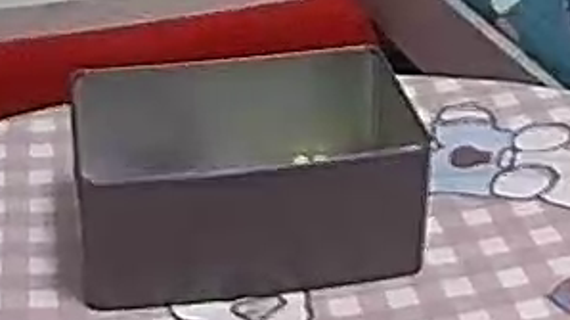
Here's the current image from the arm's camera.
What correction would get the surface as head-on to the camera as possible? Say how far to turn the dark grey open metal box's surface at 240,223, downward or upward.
Turn it 36 degrees up
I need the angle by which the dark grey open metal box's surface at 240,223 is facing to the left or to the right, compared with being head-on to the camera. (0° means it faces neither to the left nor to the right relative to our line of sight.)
12 degrees right
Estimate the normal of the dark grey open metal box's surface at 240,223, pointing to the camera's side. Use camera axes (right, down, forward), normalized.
[0.21, 0.54, -0.82]
